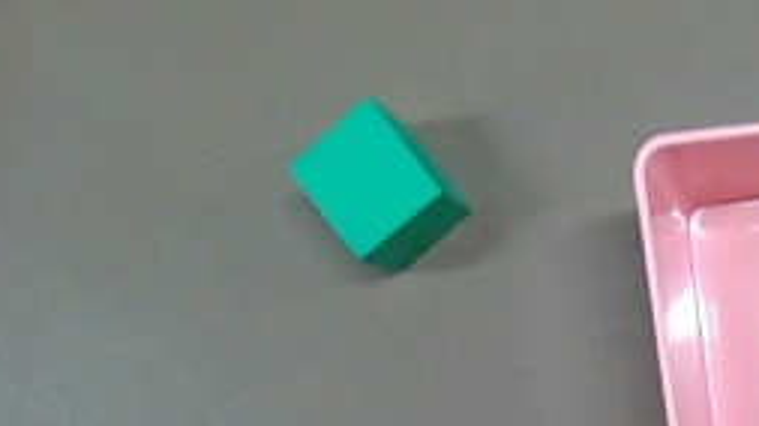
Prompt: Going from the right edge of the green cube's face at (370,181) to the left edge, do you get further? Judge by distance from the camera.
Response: yes

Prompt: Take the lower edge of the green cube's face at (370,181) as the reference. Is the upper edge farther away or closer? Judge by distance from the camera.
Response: farther away

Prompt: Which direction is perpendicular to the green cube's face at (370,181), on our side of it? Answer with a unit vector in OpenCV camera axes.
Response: x=-0.34, y=-0.12, z=-0.93

